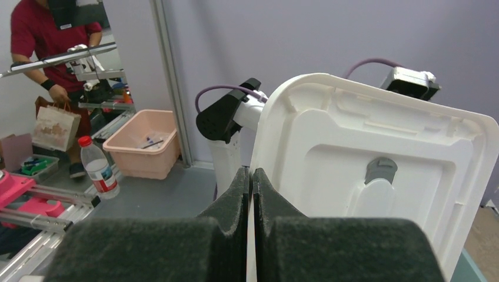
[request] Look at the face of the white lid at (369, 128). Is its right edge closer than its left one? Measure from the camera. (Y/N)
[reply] N
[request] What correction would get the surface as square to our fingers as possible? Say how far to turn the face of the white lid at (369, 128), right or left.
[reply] turn it left by 18 deg
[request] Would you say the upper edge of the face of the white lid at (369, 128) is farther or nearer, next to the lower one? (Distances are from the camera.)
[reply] nearer
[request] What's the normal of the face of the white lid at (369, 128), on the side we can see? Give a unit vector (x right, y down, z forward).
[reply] (0.25, 0.29, -0.92)
